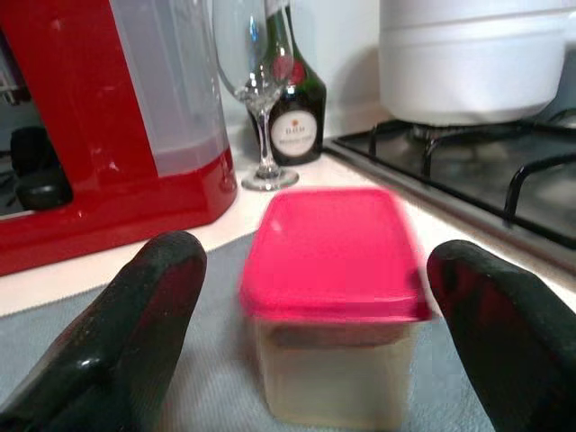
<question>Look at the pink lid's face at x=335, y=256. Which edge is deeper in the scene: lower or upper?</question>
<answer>Upper.</answer>
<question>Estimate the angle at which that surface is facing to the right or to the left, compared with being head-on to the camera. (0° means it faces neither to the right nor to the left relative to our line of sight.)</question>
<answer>Left by 1 degree.</answer>
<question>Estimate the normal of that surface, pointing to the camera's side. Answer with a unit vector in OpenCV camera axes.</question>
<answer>[-0.07, -0.90, -0.43]</answer>
